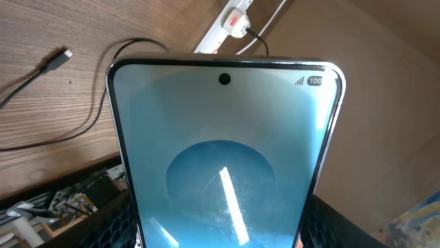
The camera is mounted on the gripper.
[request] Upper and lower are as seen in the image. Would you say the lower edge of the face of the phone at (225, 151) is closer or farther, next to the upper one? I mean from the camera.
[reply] farther
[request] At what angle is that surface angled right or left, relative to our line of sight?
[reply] 0°
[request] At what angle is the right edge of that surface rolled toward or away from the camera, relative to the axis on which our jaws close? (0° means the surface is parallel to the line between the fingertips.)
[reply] toward the camera by 1°
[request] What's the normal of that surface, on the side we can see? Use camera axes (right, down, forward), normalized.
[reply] (-0.03, 0.43, -0.90)
